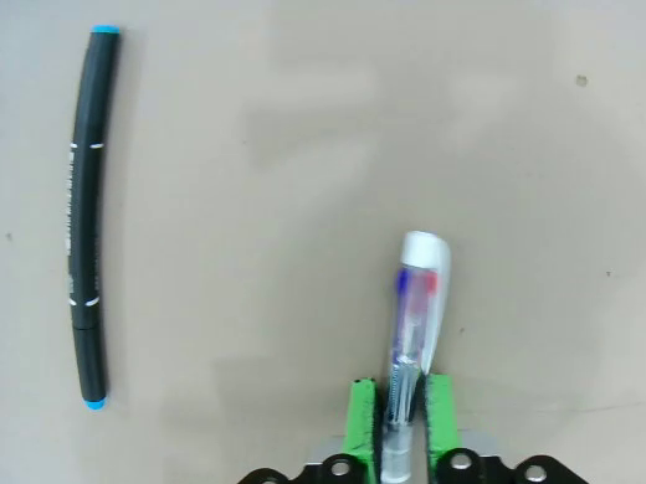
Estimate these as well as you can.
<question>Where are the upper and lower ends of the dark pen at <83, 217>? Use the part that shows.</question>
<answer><107, 26> and <96, 409></answer>
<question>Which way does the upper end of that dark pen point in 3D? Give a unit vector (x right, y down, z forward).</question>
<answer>[0.20, -0.93, -0.31]</answer>
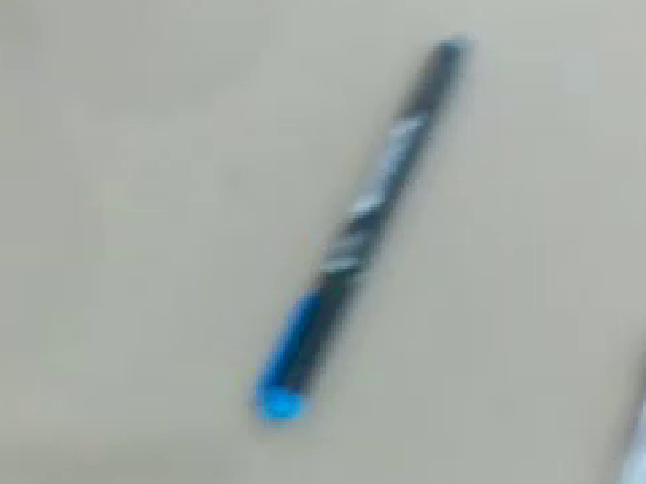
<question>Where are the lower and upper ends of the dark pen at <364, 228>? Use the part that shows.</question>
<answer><268, 418> and <458, 37></answer>
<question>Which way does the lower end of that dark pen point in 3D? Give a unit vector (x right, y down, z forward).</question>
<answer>[-0.42, 0.83, -0.37]</answer>
